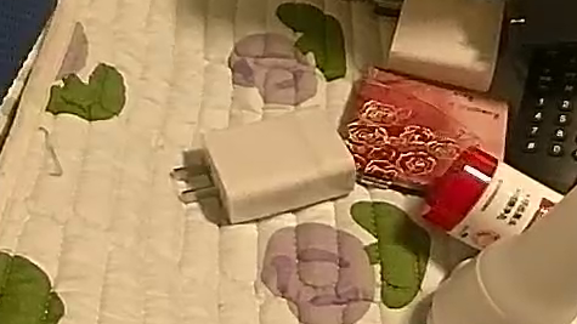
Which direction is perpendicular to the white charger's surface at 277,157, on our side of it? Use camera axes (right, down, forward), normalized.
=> (0.02, -0.55, -0.84)
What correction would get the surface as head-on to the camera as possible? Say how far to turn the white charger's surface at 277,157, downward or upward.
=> turn it 34° down
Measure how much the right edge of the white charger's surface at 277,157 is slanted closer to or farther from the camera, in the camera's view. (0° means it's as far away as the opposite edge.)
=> 1° farther
